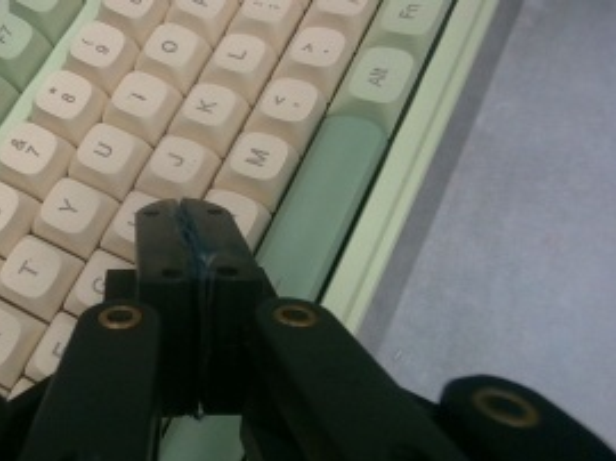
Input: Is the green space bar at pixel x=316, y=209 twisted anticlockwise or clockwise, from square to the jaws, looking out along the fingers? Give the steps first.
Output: Ends: upper x=358, y=117; lower x=278, y=294
Axis, lower to upper (right, down, forward): (0.35, -0.83, 0.43)
Fingers: (-0.29, -0.22, 0.93)
Result: Clockwise
